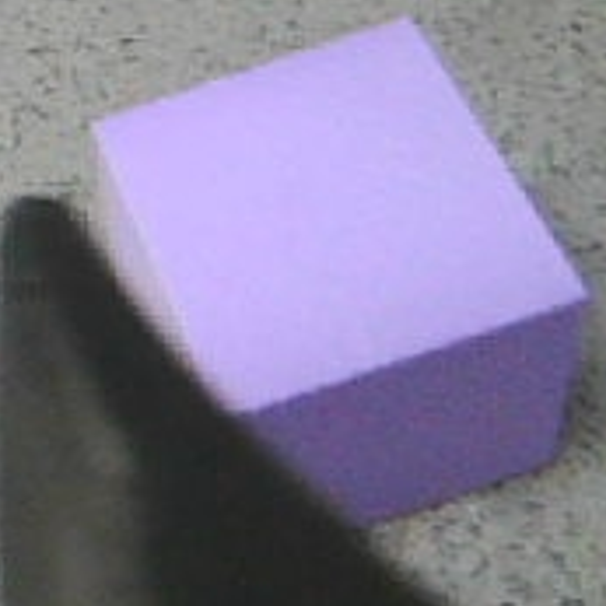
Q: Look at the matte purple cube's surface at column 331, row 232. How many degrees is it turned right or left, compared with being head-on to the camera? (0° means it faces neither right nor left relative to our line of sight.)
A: right by 1 degree
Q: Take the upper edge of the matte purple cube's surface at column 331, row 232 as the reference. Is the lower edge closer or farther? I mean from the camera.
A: closer
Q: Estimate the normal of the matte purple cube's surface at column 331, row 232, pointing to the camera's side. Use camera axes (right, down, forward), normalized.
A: x=0.01, y=-0.47, z=-0.88
